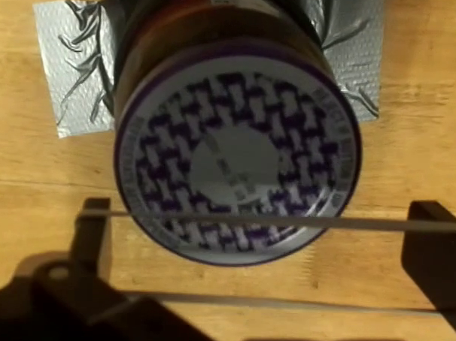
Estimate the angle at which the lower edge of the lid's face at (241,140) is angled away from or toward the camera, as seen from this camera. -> Away by 26°.
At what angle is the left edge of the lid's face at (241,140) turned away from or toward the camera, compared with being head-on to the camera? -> Toward by 2°.
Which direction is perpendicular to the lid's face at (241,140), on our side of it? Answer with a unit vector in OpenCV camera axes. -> [0.02, 0.48, -0.87]
